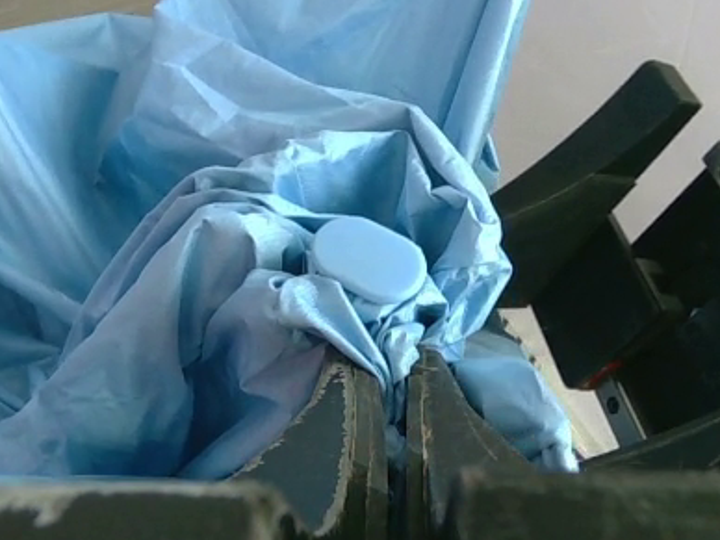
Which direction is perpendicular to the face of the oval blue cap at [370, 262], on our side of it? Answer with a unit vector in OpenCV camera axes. [0.19, -0.74, -0.65]
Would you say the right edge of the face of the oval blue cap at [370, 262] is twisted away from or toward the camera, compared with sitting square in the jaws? Away from the camera.
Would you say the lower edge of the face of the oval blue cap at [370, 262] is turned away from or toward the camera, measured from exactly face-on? Toward the camera.
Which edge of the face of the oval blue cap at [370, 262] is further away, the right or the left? The right edge.
